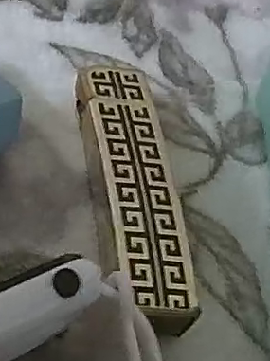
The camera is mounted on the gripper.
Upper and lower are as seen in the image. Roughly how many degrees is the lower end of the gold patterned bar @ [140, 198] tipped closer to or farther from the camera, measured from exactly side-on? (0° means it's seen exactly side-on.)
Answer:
closer by 35°
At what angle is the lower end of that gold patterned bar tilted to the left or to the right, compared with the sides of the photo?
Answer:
right by 15°
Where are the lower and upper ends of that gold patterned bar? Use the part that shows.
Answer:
[171, 337] and [96, 63]
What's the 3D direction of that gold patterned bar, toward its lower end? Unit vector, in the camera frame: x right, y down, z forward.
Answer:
[0.21, 0.80, -0.56]
